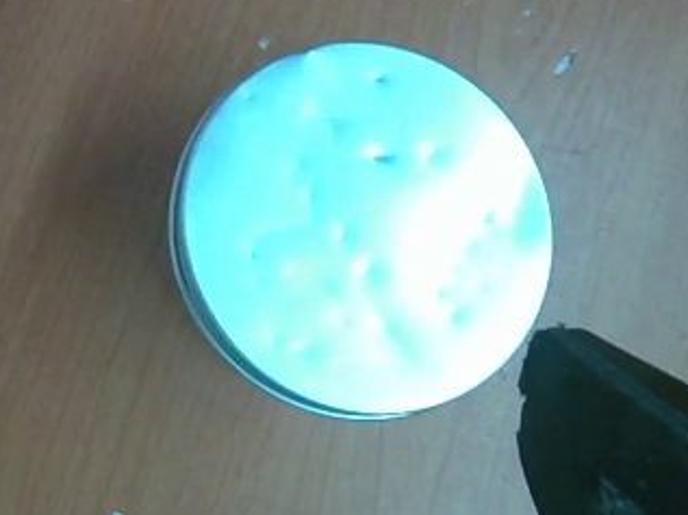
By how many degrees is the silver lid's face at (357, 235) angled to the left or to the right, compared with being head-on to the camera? right by 16 degrees
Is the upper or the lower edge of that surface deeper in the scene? upper
